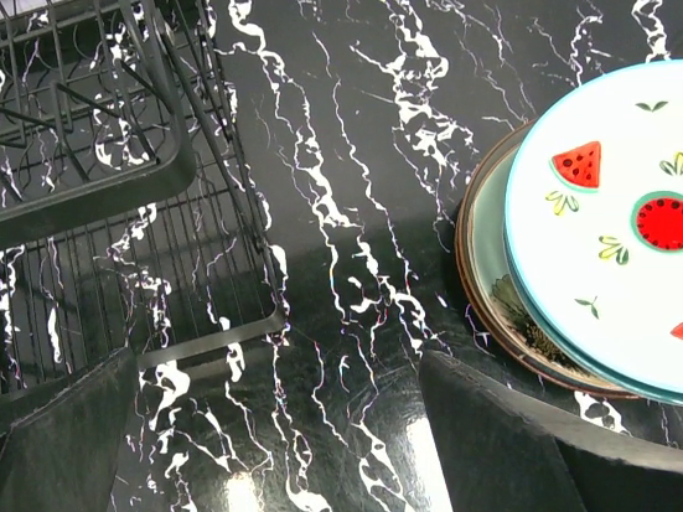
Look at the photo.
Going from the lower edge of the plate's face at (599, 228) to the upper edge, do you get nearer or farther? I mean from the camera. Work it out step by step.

Normal (right, down, forward): [0.03, -0.28, -0.96]
Result: Farther

